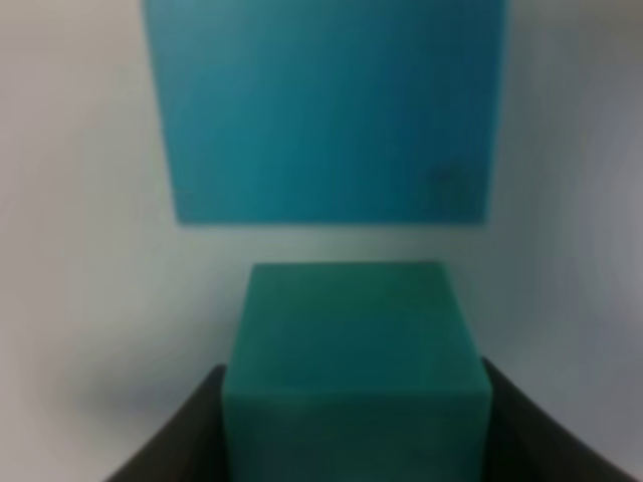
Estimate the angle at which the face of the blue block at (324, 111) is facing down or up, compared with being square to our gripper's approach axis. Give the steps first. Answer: Normal (right, down, forward): [0.05, 0.38, -0.92]
Fingers: [-0.01, -0.38, 0.93]
Result: 0 degrees
